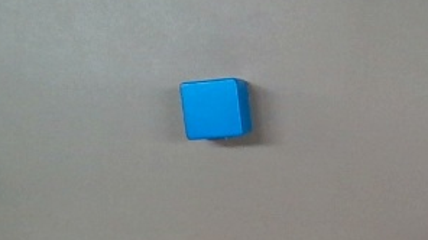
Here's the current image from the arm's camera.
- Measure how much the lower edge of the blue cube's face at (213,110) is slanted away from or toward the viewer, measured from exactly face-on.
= 1° away
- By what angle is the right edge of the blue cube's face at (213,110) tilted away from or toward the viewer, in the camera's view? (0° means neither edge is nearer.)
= 13° toward
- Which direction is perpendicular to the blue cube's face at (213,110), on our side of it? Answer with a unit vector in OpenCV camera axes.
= (-0.22, 0.04, -0.97)
